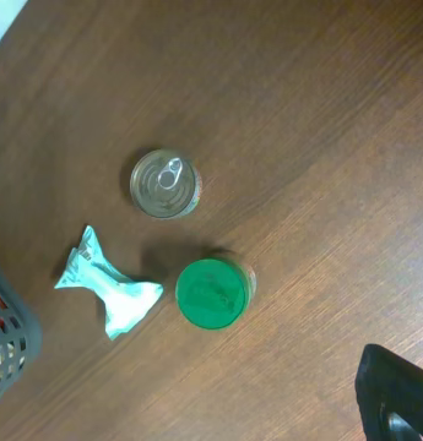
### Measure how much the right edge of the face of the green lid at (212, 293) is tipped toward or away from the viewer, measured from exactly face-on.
12 deg toward

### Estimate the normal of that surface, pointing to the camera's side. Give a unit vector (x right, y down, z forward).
x=-0.21, y=0.03, z=-0.98

